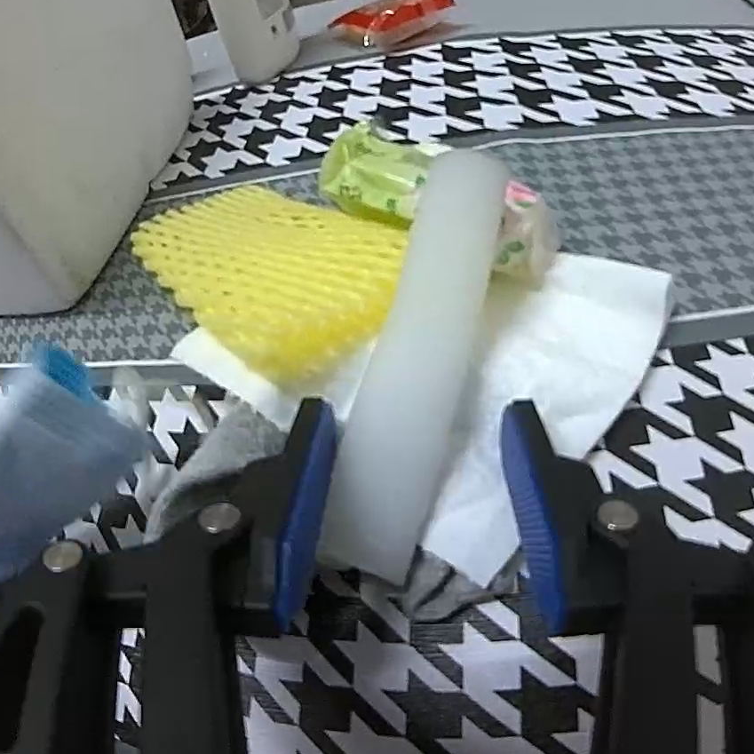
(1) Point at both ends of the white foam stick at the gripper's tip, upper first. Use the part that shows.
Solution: column 475, row 151 and column 358, row 573
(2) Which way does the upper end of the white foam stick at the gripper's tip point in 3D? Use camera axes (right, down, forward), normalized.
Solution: x=0.28, y=-0.94, z=0.21
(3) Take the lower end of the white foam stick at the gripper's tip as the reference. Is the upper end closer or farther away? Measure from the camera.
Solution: farther away
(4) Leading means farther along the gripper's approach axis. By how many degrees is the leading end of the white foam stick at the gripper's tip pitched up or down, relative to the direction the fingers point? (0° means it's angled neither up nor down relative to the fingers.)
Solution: up by 51°
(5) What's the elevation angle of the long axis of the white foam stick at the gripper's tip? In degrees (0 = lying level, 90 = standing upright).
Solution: 16°
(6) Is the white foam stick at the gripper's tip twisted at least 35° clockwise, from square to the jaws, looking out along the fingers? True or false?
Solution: false
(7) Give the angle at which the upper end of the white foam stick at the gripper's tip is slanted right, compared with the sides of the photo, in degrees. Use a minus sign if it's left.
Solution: 16
